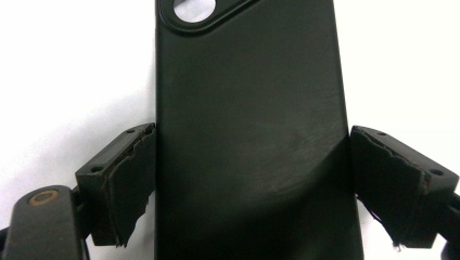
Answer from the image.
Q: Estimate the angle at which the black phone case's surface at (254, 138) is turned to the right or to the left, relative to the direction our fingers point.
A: 3 degrees left
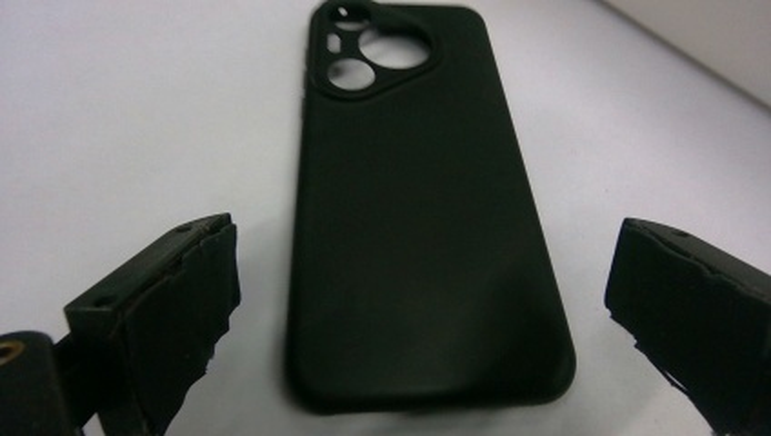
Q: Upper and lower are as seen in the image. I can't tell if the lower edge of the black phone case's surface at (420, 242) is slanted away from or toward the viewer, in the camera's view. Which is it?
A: toward
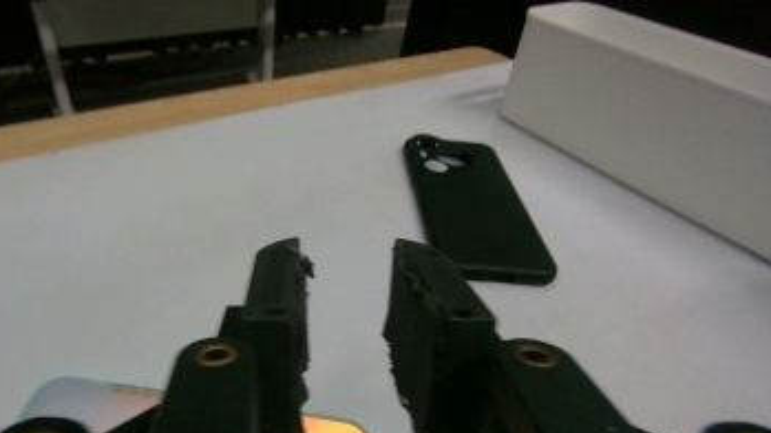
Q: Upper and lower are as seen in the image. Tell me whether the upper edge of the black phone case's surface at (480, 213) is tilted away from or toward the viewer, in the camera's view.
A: away
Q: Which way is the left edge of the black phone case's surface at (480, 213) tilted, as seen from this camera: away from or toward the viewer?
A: toward
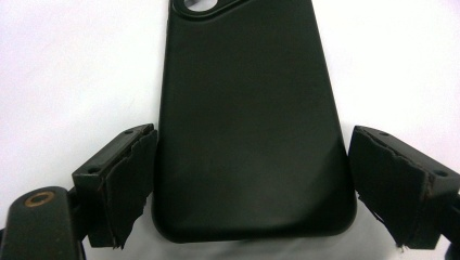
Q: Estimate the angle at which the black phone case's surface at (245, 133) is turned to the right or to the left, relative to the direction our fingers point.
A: 2 degrees left
